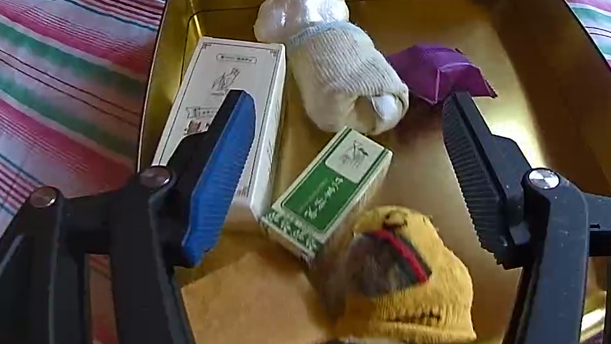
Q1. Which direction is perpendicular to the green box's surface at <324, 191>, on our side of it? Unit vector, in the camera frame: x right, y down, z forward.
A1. [-0.02, -0.43, -0.90]

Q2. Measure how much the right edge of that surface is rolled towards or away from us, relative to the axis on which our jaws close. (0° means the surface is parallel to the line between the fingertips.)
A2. 3 degrees away from us

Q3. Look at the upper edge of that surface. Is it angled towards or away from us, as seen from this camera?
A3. Away from us

